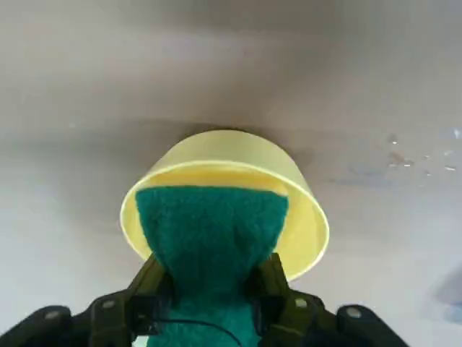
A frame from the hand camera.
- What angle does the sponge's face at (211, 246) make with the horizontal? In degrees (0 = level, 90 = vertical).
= 34°
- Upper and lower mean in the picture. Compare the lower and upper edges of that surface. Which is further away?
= Lower
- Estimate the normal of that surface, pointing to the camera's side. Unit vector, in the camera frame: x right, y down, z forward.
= (0.05, 0.14, -0.99)
